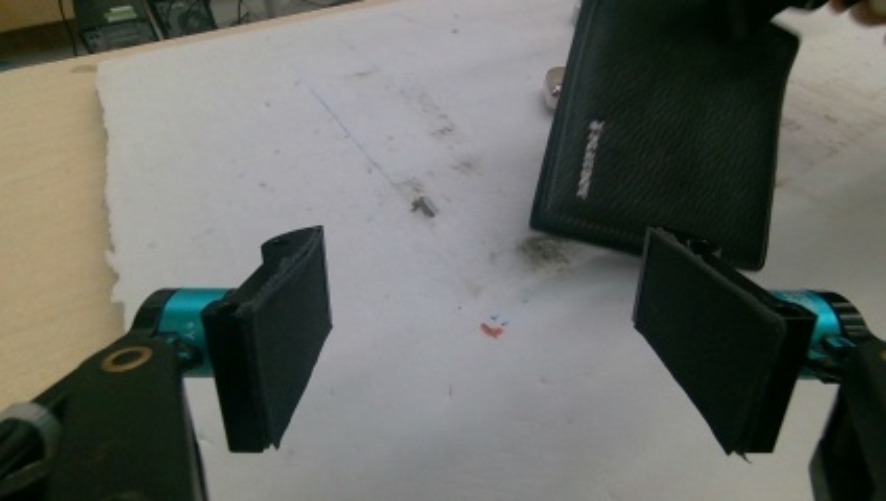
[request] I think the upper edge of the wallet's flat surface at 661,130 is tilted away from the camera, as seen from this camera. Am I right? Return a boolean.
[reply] True
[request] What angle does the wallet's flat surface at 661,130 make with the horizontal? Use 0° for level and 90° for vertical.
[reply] 33 degrees
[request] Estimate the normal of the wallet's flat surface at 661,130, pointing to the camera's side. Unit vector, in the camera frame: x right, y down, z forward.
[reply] x=0.06, y=-0.17, z=-0.98
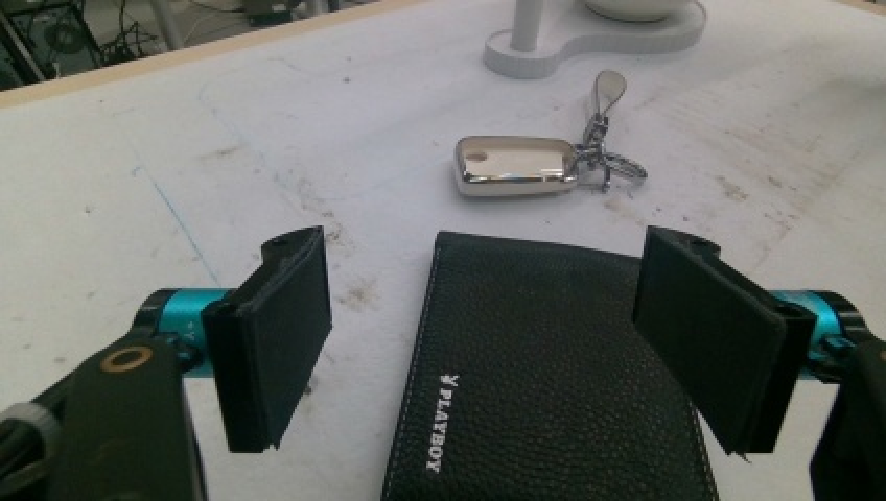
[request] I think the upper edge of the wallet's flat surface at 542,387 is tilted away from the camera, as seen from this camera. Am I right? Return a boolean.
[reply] True
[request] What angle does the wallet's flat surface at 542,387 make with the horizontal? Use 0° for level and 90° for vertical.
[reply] 1 degree
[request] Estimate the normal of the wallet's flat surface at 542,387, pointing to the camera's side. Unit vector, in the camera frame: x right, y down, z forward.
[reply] x=0.02, y=-0.67, z=-0.74
